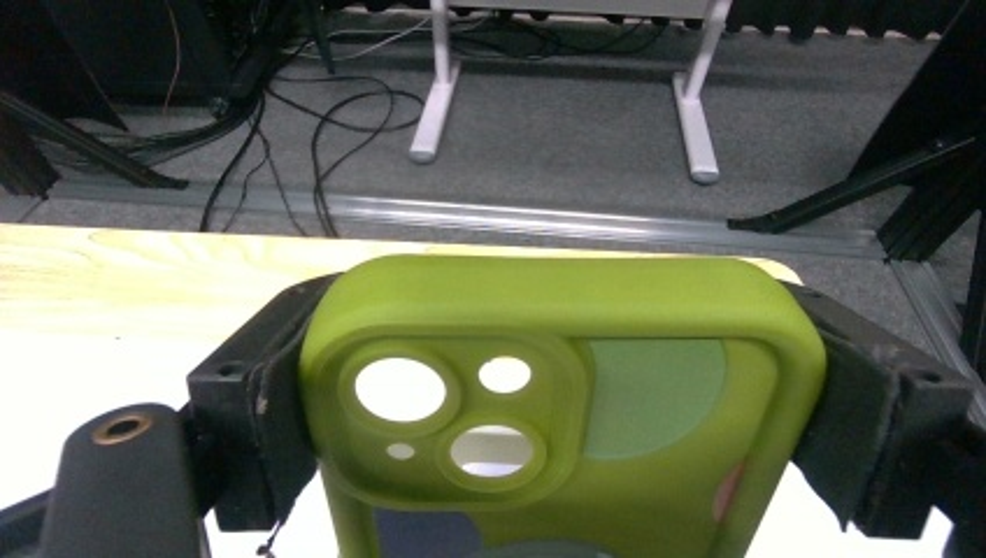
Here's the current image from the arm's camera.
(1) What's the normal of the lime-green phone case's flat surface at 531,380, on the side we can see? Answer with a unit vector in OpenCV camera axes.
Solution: x=0.01, y=0.44, z=-0.90
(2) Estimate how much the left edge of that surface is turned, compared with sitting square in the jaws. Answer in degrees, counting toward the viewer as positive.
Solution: 0
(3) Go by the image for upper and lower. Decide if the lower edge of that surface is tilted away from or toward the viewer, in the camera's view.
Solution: Away
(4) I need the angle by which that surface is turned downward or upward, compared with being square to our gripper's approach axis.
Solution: Down by 8 degrees
